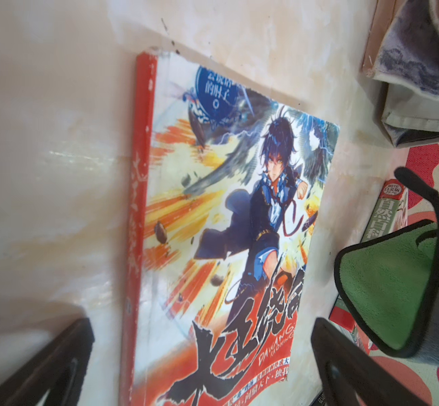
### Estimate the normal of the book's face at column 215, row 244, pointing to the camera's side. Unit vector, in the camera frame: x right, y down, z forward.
[0.66, 0.20, -0.72]

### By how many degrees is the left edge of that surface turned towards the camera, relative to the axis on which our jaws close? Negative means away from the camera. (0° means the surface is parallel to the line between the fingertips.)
37

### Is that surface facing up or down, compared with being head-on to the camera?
down

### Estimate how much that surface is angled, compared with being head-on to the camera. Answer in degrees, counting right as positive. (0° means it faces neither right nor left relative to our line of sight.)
43

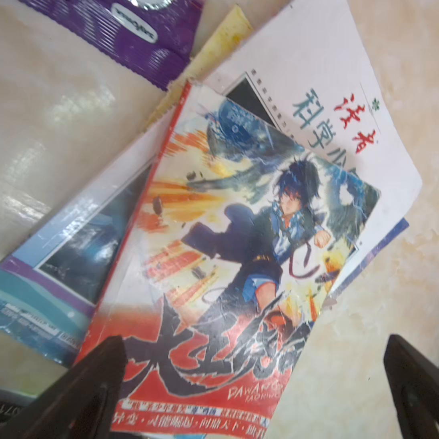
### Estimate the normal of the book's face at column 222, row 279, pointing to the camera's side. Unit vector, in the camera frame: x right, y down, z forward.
[0.20, 0.31, -0.93]

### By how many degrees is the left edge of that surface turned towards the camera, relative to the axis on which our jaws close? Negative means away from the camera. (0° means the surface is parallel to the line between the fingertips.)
19

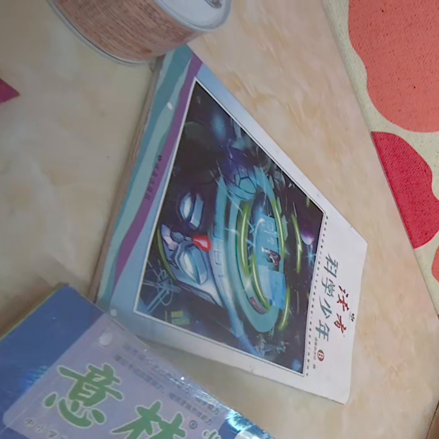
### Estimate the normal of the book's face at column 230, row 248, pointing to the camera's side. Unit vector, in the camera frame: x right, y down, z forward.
[0.67, -0.19, -0.72]

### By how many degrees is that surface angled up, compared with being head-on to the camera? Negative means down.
13

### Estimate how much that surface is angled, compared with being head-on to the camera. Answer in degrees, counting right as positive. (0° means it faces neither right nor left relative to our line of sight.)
43

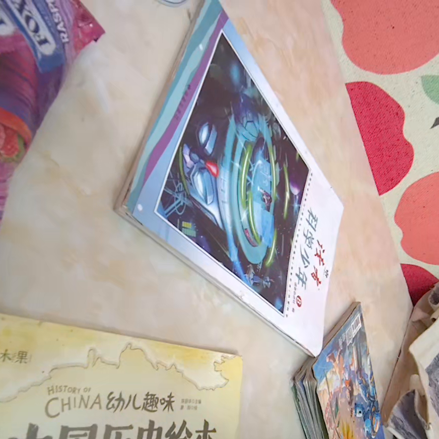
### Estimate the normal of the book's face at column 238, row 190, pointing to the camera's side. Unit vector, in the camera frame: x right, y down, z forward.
[0.73, -0.19, -0.65]

